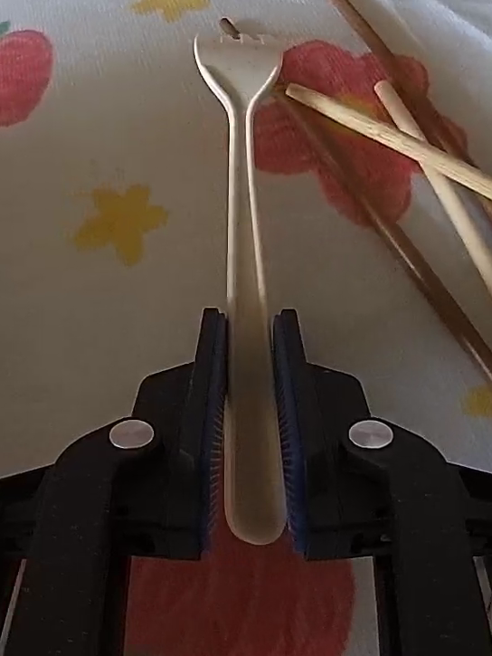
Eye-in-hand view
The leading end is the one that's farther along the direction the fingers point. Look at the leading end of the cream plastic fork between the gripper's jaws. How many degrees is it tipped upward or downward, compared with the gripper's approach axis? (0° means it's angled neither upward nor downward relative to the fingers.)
43° upward

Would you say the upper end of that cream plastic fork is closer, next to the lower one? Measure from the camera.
No

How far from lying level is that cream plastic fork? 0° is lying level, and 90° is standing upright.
1°

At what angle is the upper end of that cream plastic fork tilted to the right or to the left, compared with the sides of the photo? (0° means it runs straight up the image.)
2° to the left

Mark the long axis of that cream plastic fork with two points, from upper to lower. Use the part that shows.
(238, 33) and (256, 544)

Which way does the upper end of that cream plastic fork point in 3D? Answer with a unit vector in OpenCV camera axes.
(-0.03, -0.96, 0.29)

